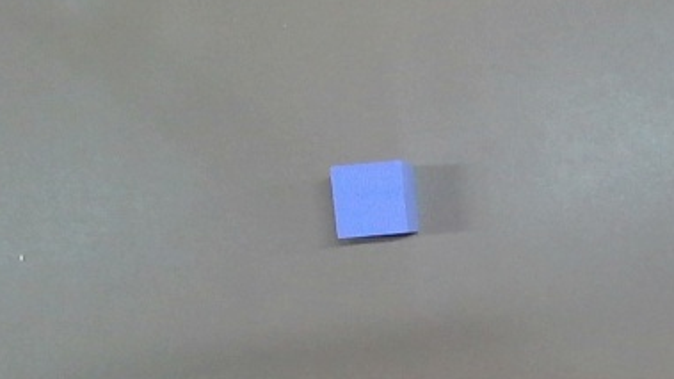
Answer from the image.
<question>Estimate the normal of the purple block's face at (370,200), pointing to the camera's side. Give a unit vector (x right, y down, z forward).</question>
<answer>x=-0.27, y=-0.02, z=-0.96</answer>
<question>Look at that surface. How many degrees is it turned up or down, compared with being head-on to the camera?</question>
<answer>0 deg</answer>
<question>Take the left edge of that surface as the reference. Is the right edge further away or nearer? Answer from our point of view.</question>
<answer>Nearer</answer>
